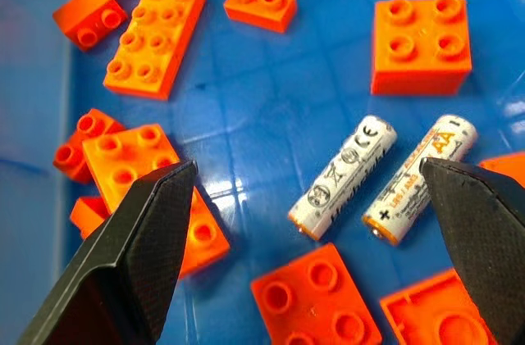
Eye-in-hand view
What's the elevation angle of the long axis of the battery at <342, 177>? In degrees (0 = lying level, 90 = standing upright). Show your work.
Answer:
Ends: upper <386, 122>; lower <299, 230>
Axis, lower to upper (right, down, forward): x=0.65, y=-0.76, z=0.06
Up: x=-0.18, y=-0.29, z=-0.94
Result: 3 degrees
